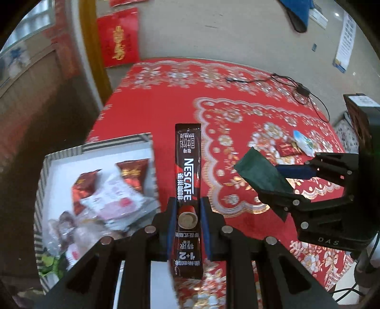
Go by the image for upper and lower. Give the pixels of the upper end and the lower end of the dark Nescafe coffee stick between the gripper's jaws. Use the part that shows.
(188, 123) and (188, 279)
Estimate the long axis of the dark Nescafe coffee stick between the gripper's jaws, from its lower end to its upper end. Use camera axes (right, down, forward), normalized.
[0.00, -0.92, 0.38]
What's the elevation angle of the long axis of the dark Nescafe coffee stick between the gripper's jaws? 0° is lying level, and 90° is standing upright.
11°
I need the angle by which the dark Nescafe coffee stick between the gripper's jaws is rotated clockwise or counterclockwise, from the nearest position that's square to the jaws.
0°
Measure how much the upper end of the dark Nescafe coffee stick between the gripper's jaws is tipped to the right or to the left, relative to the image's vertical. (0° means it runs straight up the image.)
0°
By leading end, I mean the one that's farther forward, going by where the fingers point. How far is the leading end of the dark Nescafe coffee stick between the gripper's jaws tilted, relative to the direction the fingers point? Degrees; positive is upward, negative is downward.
56
